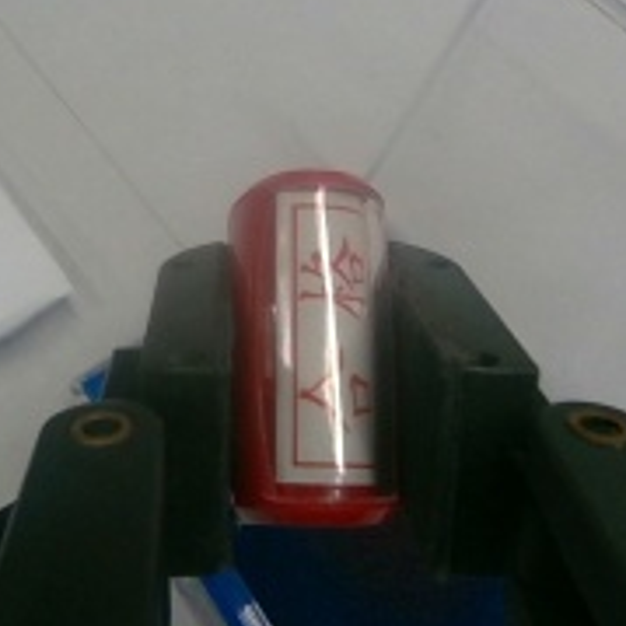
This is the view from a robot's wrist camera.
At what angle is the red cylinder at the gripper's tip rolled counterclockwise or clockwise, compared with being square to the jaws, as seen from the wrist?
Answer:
0 deg
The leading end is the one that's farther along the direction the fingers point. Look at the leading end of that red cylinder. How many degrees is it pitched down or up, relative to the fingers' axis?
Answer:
52 deg up
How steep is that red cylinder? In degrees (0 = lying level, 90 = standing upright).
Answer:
8 deg
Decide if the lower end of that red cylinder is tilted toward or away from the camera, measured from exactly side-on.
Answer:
toward the camera
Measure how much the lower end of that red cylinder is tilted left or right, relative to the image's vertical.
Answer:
2 deg right
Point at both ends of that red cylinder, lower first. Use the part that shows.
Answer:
(312, 523) and (302, 172)
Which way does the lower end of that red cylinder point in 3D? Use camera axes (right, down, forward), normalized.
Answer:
[0.03, 0.96, -0.28]
